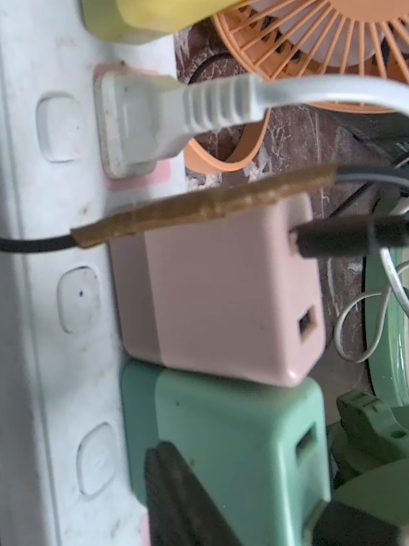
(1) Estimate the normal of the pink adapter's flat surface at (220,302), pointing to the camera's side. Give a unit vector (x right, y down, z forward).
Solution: [-0.39, 0.28, -0.88]
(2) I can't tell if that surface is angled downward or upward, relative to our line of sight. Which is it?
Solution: down
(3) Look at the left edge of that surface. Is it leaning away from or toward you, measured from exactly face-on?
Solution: away
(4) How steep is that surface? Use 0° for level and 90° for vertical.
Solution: 84°
